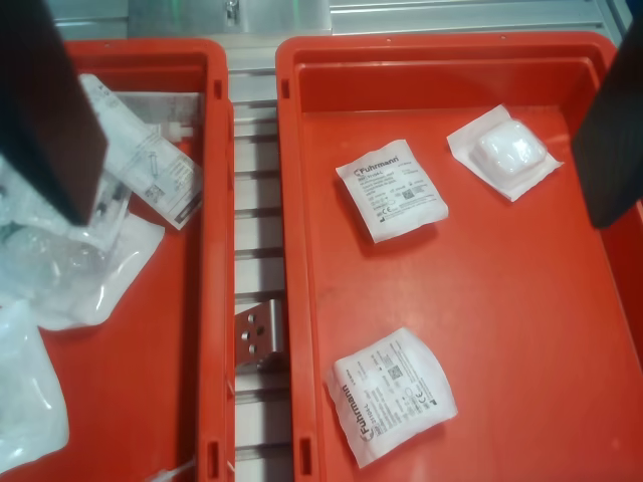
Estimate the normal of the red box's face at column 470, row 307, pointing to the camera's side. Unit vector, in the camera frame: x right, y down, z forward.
[0.04, -0.44, -0.90]
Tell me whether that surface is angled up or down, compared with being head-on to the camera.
Up
